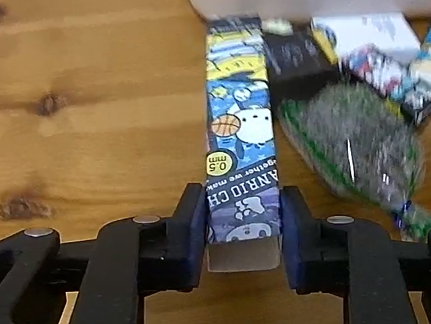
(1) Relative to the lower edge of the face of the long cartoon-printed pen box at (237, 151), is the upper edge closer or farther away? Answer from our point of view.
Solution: farther away
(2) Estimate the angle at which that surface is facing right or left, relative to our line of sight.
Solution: left by 4°
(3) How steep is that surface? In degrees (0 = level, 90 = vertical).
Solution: 6°
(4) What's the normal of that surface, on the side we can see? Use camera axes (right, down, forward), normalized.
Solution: (-0.09, -0.62, -0.78)
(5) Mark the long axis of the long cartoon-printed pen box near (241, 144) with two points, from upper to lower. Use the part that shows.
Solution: (236, 17) and (247, 271)
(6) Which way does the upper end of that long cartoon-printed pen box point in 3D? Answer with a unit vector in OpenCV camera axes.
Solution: (0.00, -0.78, 0.63)
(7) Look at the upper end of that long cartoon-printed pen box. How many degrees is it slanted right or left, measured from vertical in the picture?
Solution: left by 2°
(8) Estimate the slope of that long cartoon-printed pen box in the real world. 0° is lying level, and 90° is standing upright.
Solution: 4°
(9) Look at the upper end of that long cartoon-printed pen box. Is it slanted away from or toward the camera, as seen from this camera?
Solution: away
